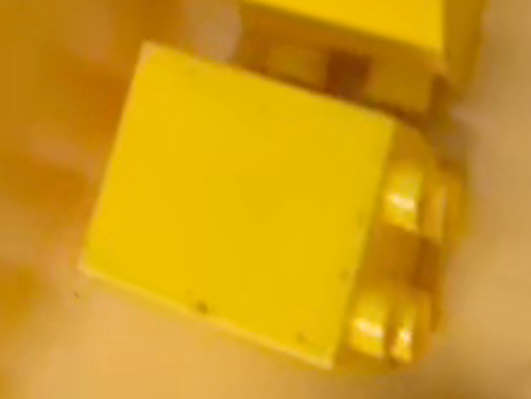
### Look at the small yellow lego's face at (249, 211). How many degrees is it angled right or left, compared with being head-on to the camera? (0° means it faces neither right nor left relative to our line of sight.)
17 degrees left.

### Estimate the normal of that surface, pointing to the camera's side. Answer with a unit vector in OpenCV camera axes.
x=-0.28, y=-0.08, z=-0.96

